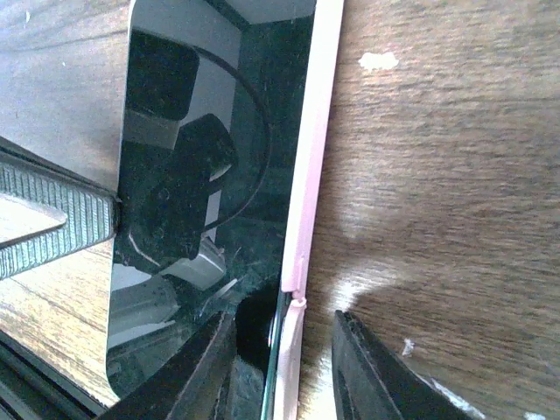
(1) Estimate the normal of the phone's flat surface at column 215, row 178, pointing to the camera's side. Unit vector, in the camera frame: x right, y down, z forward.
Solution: [-0.51, 0.04, -0.86]
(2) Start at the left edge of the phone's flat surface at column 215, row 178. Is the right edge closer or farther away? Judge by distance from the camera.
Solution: Closer.
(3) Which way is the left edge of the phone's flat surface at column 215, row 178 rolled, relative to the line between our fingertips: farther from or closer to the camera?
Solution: Farther.
